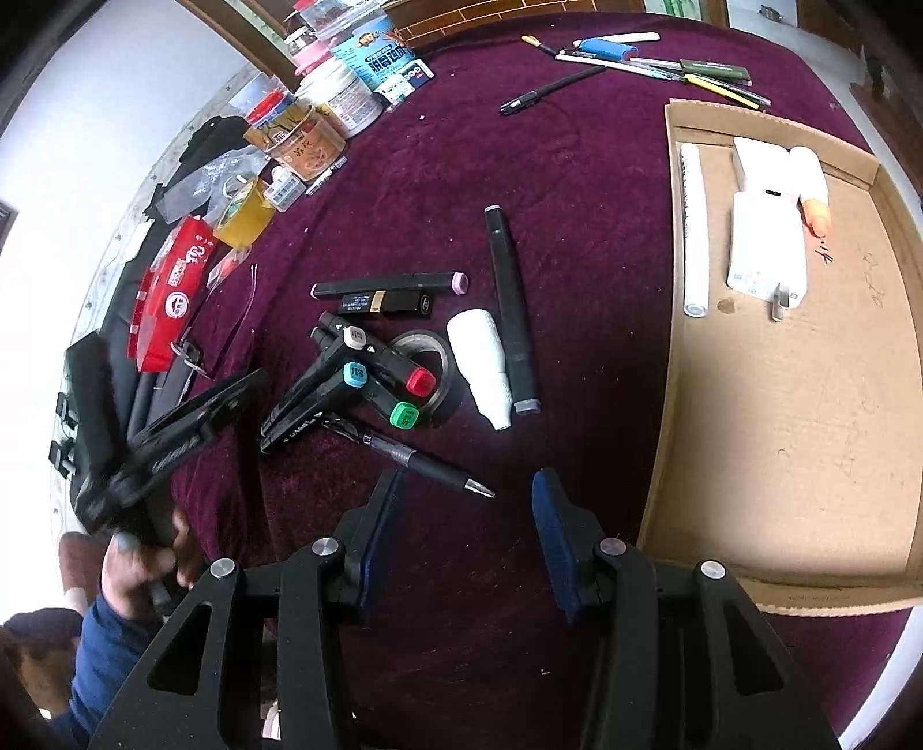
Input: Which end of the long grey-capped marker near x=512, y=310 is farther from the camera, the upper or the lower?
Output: Upper.
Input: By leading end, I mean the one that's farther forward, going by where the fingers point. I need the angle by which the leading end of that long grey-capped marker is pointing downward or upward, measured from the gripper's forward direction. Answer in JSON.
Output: {"direction": "up", "degrees": 56}
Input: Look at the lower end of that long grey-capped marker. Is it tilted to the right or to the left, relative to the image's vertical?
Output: Right.
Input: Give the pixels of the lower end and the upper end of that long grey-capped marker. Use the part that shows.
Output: x=526, y=415 and x=494, y=205
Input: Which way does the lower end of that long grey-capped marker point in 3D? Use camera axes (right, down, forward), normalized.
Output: x=0.06, y=0.93, z=-0.37
